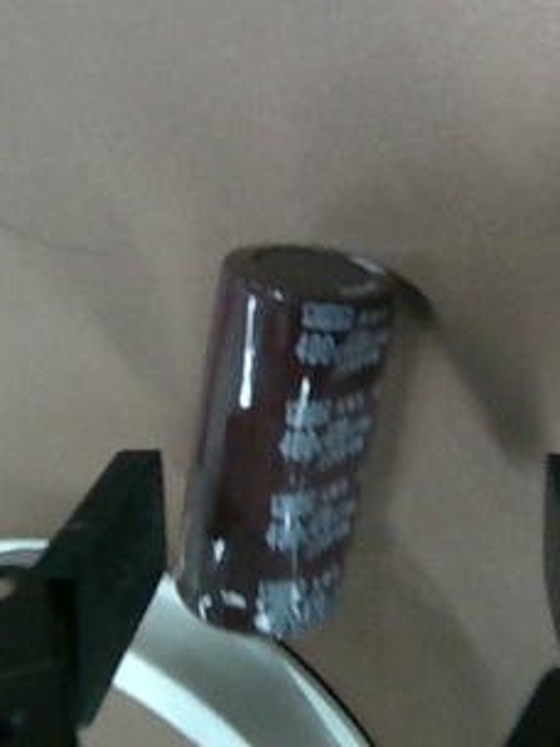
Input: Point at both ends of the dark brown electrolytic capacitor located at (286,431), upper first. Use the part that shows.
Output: (313,247) and (255,634)
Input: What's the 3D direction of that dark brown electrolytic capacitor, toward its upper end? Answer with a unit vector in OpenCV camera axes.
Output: x=0.12, y=-0.90, z=-0.42
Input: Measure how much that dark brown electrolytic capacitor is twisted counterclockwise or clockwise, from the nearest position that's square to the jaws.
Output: 11° CW
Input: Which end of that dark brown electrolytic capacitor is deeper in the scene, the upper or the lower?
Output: Lower
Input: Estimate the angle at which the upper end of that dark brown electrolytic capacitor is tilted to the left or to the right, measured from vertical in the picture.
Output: 9° right
